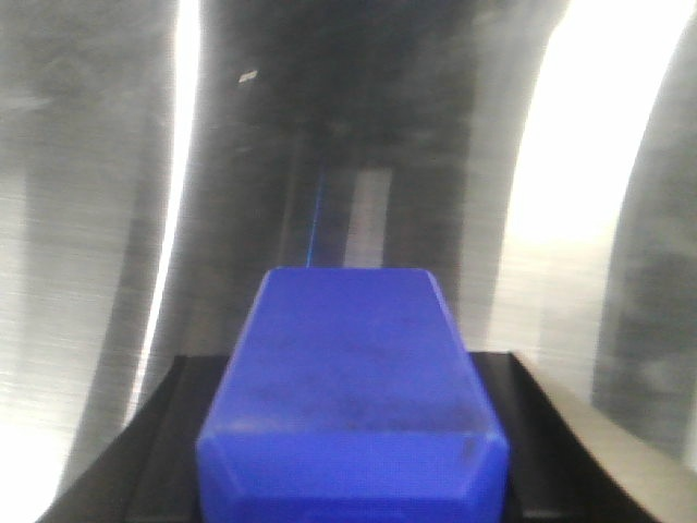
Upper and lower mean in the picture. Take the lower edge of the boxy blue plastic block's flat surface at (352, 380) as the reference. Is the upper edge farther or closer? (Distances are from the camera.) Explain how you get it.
Normal (right, down, forward): [-0.03, -0.94, -0.35]
Result: Farther
